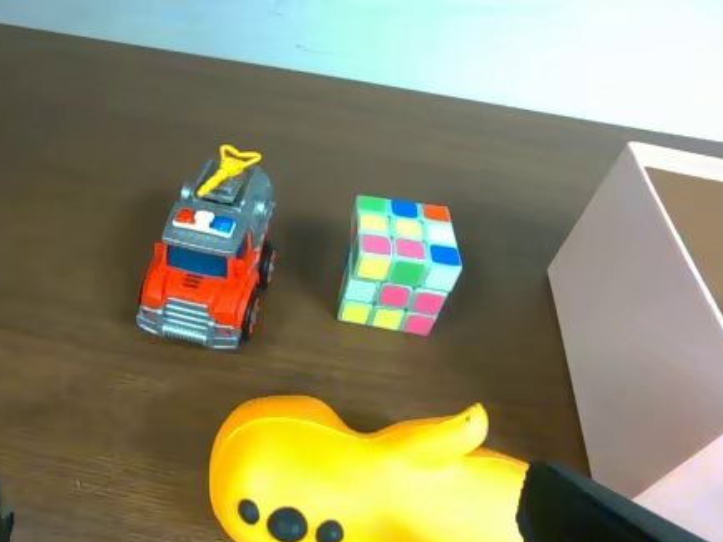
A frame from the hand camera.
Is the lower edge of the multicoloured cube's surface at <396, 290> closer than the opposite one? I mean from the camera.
No

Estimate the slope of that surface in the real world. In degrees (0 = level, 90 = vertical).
89 degrees

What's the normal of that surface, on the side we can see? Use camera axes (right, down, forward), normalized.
[-0.03, 0.66, -0.75]

